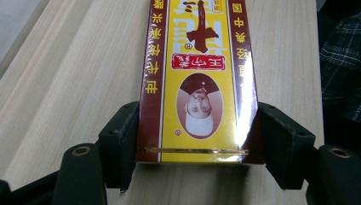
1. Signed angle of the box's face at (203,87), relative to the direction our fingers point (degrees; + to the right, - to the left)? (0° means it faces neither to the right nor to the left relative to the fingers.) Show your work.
Normal (right, down, forward): x=0.04, y=-0.32, z=-0.95
Fingers: x=0.00, y=-0.32, z=0.95
Result: 3
